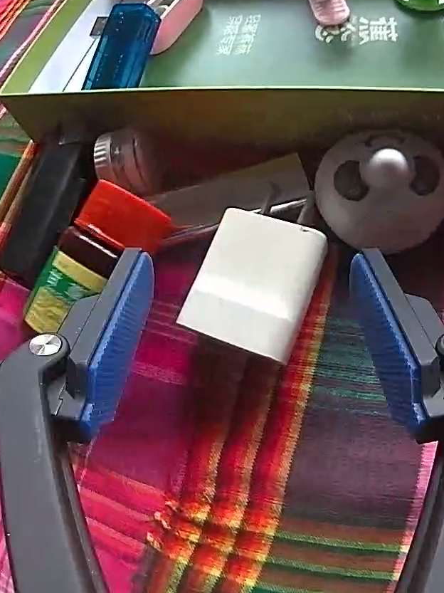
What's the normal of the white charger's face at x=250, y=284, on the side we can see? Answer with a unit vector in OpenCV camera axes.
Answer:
(-0.21, -0.25, -0.94)
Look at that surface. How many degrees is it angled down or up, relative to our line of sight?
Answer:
up by 16 deg
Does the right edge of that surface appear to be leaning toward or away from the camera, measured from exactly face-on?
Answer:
toward
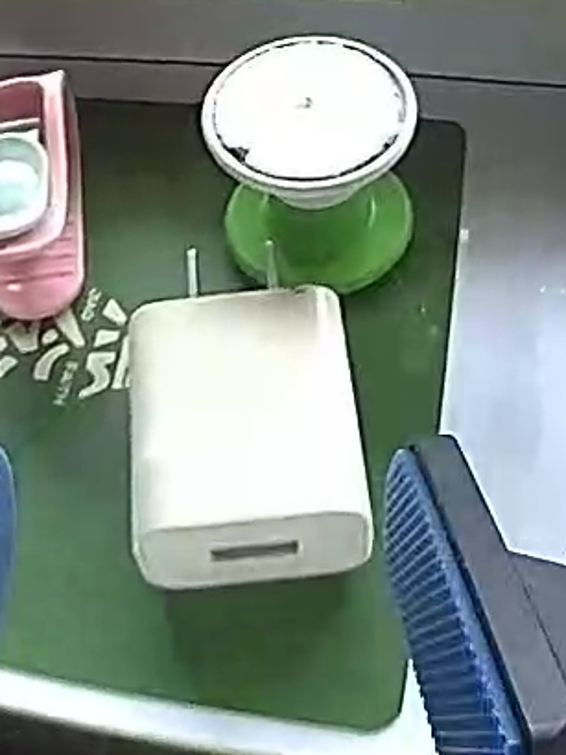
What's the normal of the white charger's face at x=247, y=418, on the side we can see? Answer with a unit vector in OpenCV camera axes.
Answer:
(-0.06, -0.56, -0.83)
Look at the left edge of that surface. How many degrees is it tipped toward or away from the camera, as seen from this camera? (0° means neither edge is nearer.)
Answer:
away by 6 deg
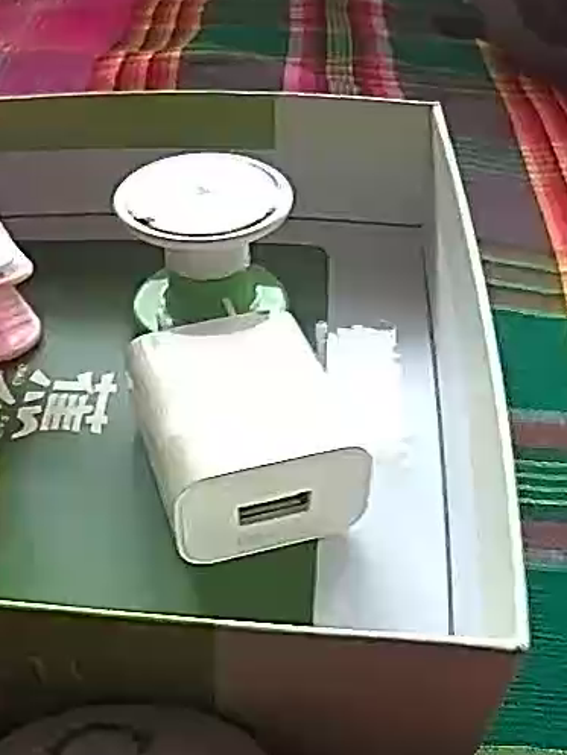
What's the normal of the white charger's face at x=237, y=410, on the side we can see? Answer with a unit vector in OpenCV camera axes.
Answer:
(0.02, -0.77, -0.63)
